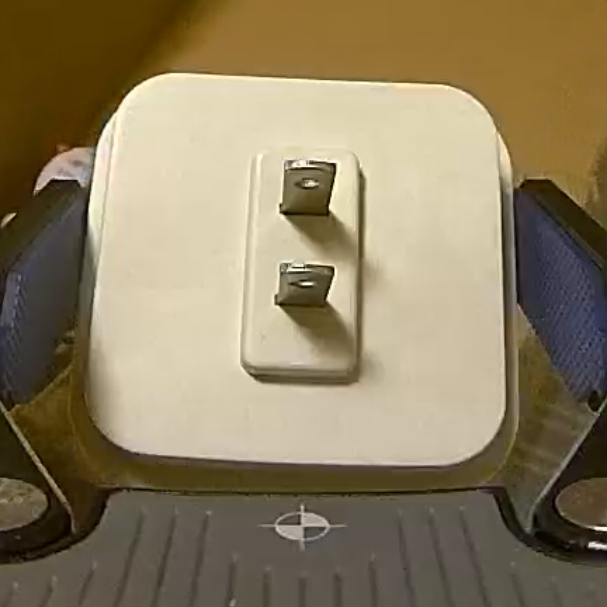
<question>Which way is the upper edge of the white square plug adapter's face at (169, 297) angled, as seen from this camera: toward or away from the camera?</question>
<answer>Away from the camera.</answer>
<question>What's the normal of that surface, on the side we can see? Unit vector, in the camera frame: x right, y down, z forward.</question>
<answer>[0.04, -0.31, -0.95]</answer>
